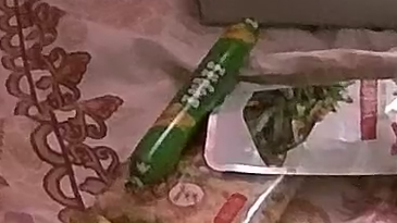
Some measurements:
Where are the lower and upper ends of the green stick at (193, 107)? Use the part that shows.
(134, 191) and (252, 22)
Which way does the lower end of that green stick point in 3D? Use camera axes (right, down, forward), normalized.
(-0.40, 0.58, -0.72)
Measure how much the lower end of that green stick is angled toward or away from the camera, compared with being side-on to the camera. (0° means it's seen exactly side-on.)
toward by 47 deg
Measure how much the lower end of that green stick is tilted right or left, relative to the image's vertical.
left by 35 deg
